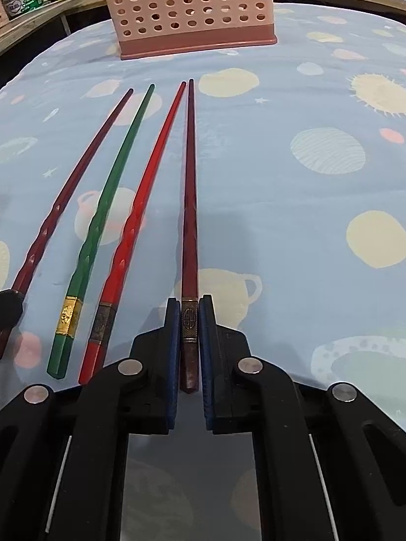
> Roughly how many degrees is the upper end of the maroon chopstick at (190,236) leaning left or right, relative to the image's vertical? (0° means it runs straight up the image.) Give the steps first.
Ends: upper (191,80); lower (189,393)
Result: 0°.
